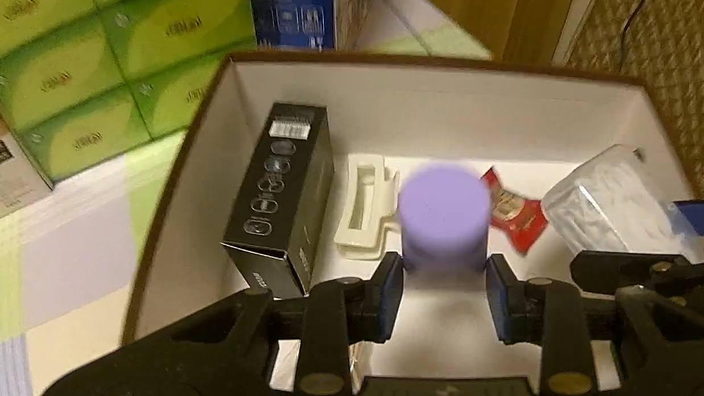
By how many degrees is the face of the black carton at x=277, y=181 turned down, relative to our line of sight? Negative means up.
-37
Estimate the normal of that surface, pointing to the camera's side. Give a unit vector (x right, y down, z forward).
(-0.02, -0.57, -0.82)
